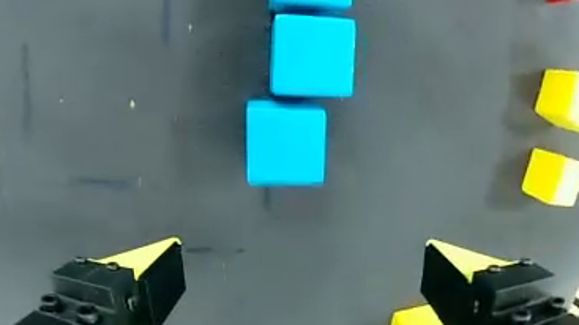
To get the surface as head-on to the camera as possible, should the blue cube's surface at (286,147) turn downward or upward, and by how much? turn it 14° upward
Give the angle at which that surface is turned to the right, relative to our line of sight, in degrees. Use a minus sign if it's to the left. 5
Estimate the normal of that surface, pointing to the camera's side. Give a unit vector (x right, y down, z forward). [0.09, 0.28, -0.96]
